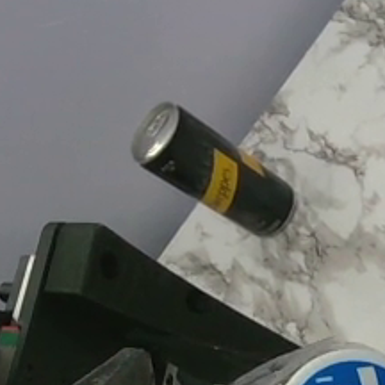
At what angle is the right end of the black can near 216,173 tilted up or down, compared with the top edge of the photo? 34° down
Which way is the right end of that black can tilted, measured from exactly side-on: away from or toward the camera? Away
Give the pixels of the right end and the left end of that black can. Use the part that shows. 288,221 and 142,122
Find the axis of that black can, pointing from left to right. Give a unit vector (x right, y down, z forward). [0.72, 0.46, 0.52]
